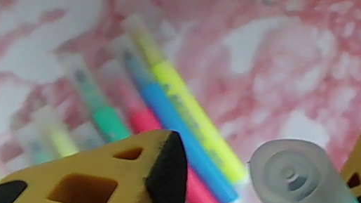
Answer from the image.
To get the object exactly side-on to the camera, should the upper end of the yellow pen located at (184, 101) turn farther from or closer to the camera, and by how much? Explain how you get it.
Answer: Ends: upper (130, 16); lower (243, 182)
Axis, lower to upper (right, down, forward): (-0.54, -0.84, -0.06)
Result: turn it farther from the camera by 4°
